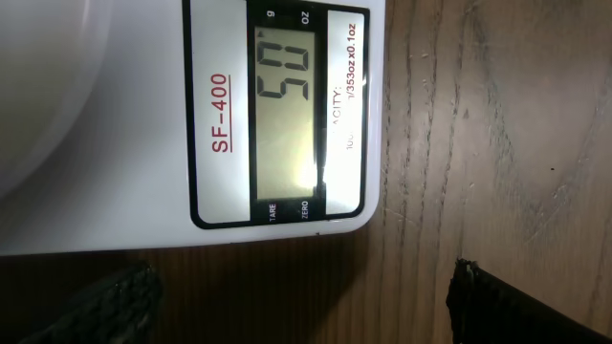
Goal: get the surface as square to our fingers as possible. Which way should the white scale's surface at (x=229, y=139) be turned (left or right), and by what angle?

turn it left by 17°

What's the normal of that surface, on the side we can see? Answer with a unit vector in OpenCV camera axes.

(0.27, 0.12, -0.96)

